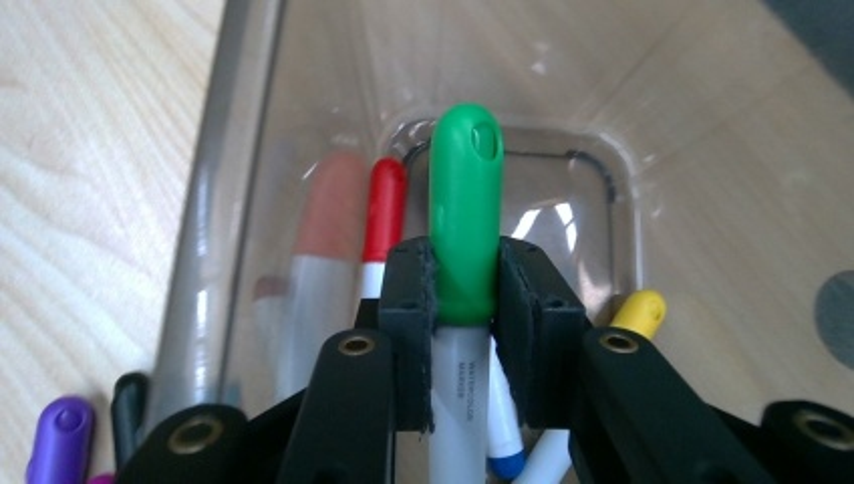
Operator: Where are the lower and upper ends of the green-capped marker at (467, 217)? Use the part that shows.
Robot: (466, 325) and (467, 105)
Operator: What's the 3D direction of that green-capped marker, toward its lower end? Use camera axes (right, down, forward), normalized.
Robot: (0.00, 1.00, 0.01)
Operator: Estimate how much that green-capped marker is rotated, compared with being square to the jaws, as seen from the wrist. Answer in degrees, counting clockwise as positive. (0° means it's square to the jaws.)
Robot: 0
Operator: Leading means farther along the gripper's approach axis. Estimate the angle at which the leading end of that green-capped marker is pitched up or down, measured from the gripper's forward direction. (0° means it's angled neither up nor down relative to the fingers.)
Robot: up by 73 deg
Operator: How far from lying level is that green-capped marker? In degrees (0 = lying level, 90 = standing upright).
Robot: 11 deg
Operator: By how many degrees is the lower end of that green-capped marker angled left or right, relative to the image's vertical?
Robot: 0 deg
